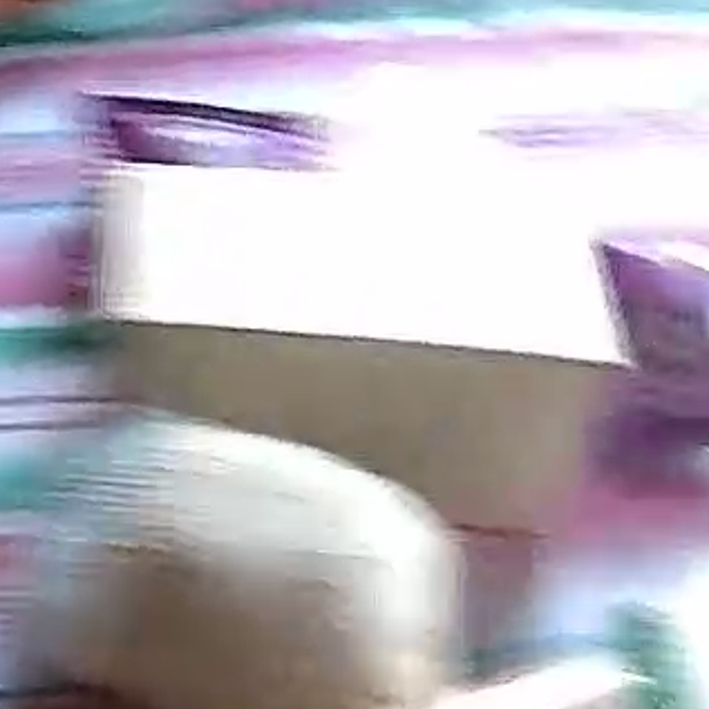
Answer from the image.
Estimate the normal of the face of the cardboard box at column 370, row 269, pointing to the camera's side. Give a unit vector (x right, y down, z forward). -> x=0.13, y=-0.72, z=-0.69
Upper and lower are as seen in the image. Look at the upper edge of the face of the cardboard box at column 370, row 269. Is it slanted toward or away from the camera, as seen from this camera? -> away
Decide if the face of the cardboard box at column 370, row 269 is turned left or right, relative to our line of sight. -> right
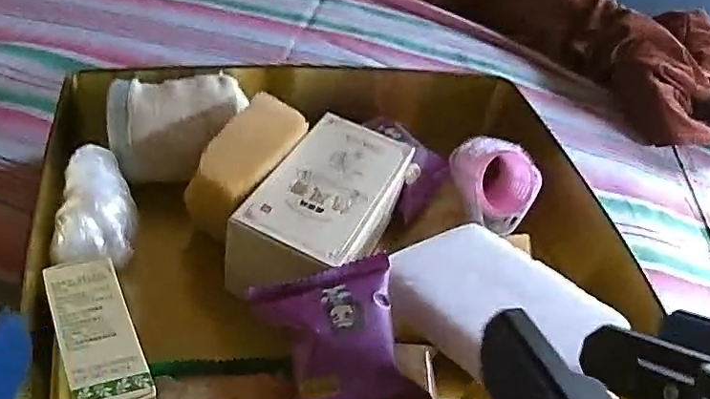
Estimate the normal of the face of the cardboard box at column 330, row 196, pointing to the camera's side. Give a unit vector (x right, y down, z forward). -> x=0.17, y=-0.72, z=-0.67
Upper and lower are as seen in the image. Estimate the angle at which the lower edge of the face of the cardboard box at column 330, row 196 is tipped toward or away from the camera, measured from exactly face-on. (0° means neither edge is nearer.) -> 47 degrees toward
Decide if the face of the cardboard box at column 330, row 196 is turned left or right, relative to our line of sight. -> right
